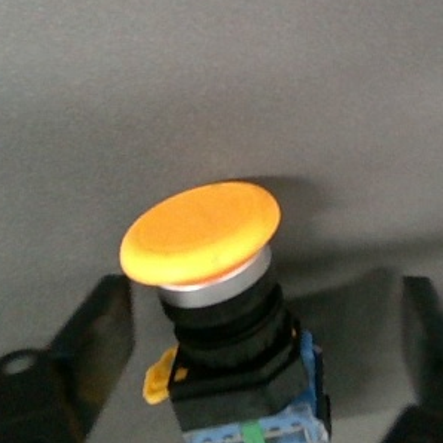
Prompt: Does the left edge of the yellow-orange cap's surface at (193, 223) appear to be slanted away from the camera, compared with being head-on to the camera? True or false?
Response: True.

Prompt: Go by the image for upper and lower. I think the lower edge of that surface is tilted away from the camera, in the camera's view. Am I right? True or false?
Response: False.

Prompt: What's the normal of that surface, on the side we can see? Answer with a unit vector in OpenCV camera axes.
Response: [-0.27, -0.78, -0.57]

